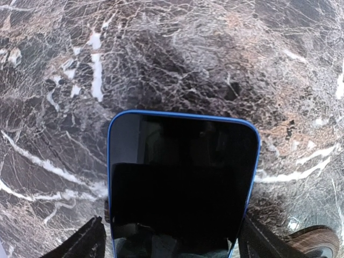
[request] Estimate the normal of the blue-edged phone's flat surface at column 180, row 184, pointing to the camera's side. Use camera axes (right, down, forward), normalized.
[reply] [-0.04, 0.11, -0.99]
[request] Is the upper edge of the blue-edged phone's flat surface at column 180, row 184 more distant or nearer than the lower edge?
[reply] nearer
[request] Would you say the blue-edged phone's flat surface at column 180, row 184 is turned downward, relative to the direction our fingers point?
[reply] no
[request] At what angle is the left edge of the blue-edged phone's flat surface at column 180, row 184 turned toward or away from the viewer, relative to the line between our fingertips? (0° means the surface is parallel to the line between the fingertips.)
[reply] away by 3°
